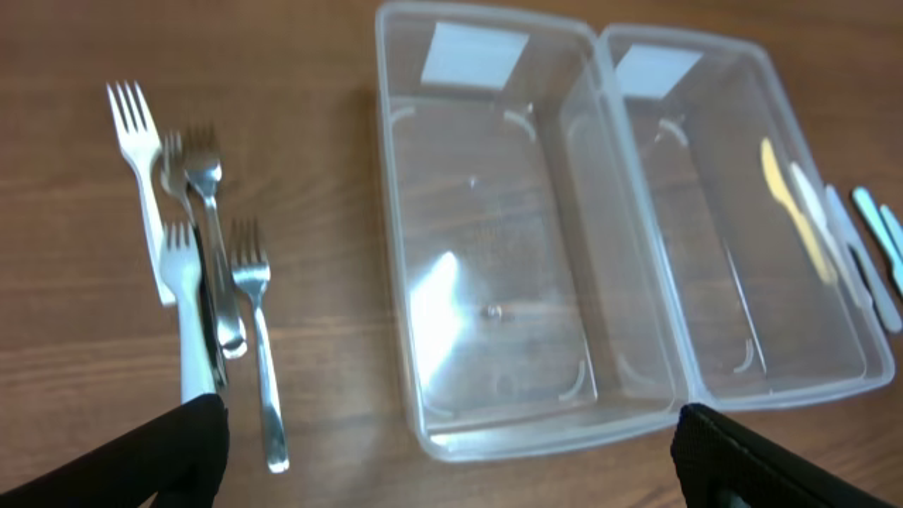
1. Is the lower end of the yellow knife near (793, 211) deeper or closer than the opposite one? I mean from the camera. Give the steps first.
Ends: lower (833, 283); upper (755, 143)
Axis, upper to lower (right, down, forward): (0.16, 0.89, -0.43)
Result: Closer
